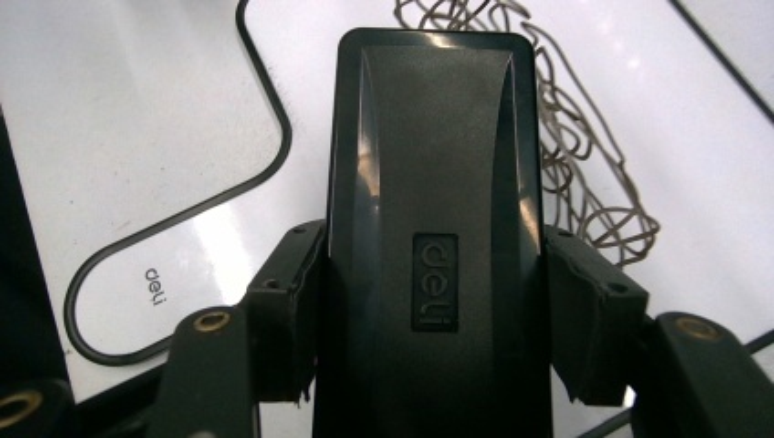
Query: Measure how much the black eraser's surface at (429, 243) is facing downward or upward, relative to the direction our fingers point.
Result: 30° up
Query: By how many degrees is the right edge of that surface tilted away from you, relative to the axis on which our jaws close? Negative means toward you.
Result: 0
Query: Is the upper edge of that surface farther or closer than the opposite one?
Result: farther
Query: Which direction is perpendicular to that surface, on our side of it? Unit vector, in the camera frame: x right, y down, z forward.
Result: [0.00, -0.21, -0.98]
